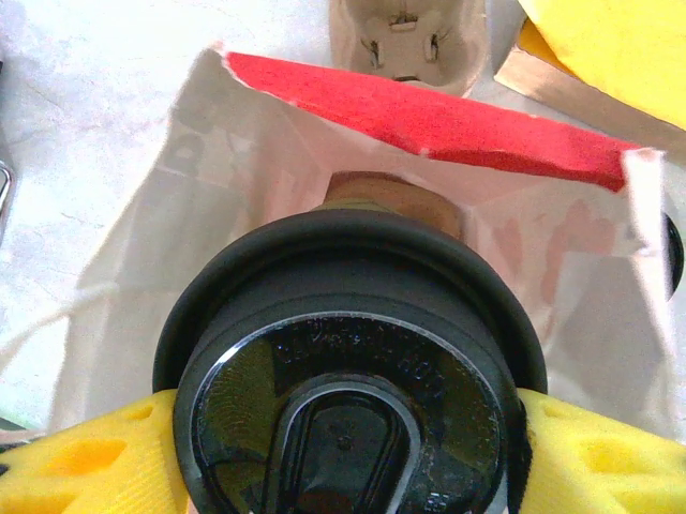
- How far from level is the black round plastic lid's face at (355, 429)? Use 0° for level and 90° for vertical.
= 9 deg
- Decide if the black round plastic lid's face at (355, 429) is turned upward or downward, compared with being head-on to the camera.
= down
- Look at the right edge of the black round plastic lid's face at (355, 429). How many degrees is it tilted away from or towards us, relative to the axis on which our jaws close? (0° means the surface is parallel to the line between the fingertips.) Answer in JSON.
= {"direction": "towards", "degrees": 1}
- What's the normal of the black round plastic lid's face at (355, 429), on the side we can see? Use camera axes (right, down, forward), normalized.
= x=-0.01, y=0.17, z=-0.98
